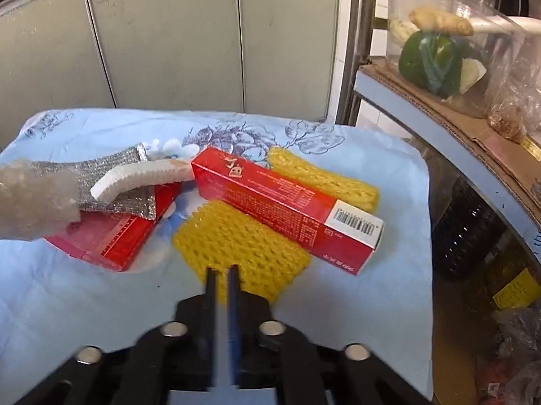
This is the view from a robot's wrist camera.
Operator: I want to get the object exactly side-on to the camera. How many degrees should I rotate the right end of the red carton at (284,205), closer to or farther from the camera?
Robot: Turn it farther from the camera by 16 deg
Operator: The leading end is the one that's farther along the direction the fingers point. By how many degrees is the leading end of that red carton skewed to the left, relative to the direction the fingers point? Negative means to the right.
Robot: 57
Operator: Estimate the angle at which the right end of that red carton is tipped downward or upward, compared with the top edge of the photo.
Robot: Downward by 26 deg
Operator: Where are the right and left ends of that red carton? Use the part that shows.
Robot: (375,251) and (191,161)
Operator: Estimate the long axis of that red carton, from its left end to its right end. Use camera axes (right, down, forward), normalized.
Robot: x=0.86, y=0.42, z=-0.28
